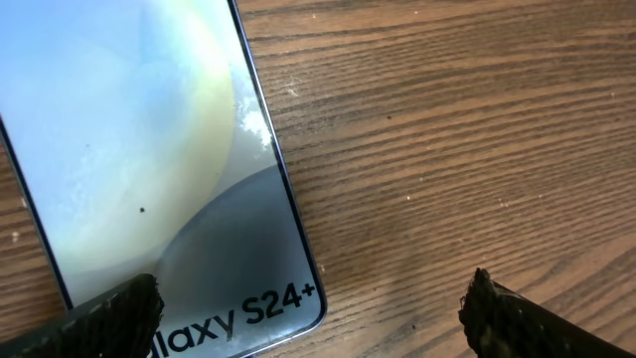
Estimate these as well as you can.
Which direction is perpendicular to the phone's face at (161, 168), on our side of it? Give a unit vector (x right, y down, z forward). [0.19, 0.02, -0.98]
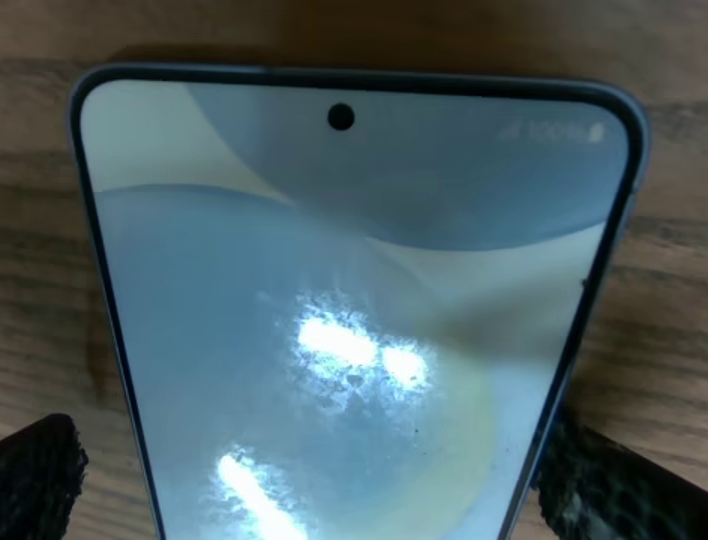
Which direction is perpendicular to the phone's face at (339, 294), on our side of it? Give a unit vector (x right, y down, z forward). [-0.05, 0.45, -0.89]
